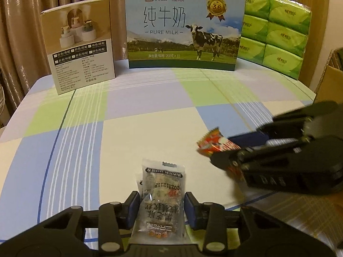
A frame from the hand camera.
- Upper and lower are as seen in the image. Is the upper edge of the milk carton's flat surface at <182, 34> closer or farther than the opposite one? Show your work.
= Normal (right, down, forward): [0.09, 0.62, -0.78]
Result: closer
